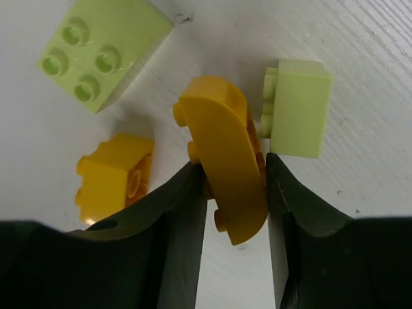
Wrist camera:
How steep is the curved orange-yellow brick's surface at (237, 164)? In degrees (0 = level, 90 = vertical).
13°
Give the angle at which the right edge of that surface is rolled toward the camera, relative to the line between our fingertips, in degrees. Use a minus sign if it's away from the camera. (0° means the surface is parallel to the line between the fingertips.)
-6
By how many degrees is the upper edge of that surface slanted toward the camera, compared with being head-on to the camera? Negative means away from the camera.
34
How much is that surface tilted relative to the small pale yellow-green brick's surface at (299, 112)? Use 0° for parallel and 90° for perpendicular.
14°
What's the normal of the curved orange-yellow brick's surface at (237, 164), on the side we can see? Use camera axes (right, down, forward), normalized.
(-0.01, 0.54, -0.84)
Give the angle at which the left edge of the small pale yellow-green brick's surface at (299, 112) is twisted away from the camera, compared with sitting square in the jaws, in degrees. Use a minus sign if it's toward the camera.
4
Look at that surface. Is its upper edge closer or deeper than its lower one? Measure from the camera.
closer
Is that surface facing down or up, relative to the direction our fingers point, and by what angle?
32° up
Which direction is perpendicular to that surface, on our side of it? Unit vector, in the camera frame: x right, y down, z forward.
(-0.20, 0.40, -0.89)
